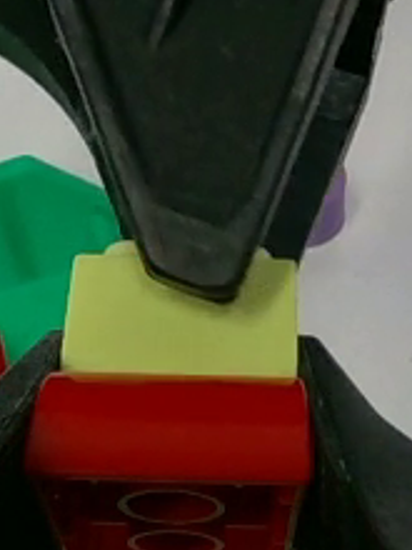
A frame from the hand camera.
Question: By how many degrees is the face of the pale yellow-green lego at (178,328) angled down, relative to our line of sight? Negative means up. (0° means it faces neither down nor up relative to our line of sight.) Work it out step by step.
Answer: Normal (right, down, forward): [-0.01, -0.52, -0.85]
Result: -28

